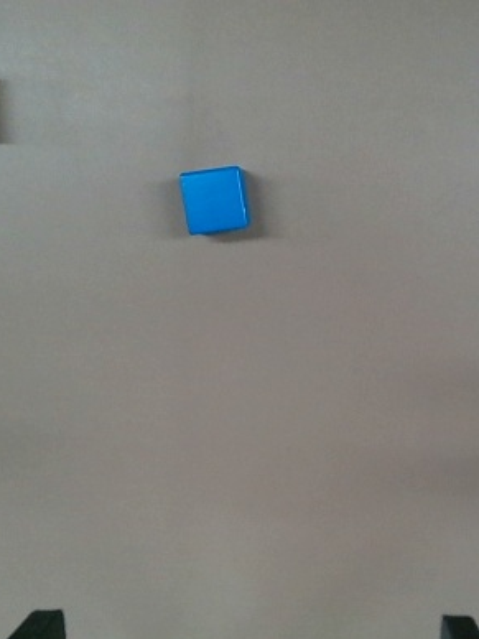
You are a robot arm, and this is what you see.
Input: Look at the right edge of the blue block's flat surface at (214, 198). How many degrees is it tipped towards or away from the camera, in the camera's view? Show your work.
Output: Normal (right, down, forward): [-0.19, 0.27, -0.94]
Result: towards by 13°
